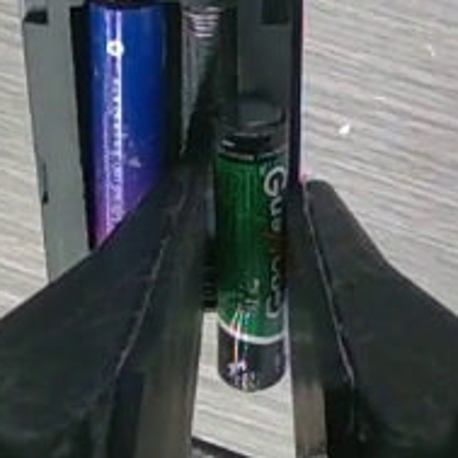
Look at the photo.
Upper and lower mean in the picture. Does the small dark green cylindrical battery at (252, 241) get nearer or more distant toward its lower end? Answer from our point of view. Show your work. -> Ends: lower (252, 391); upper (252, 98)
Axis, upper to lower (right, down, forward): [0.01, 0.95, 0.31]
Result: more distant
